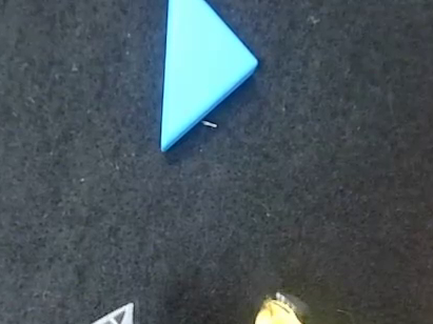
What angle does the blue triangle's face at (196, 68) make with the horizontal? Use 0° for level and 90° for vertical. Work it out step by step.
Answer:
Normal (right, down, forward): [0.08, -0.09, -0.99]
Up: [0.08, -0.15, -0.99]
Result: 4°.
